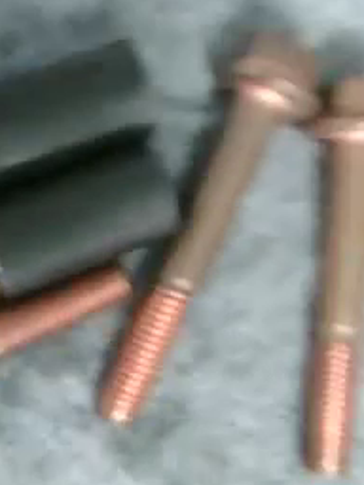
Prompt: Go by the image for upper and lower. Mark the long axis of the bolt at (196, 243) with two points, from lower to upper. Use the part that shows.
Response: (110, 420) and (294, 41)

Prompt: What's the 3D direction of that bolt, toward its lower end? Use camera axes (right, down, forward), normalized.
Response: (-0.42, 0.90, -0.07)

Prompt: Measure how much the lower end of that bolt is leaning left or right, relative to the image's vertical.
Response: 26 deg left

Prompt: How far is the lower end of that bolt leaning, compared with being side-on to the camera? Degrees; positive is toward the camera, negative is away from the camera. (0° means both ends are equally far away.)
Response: 5

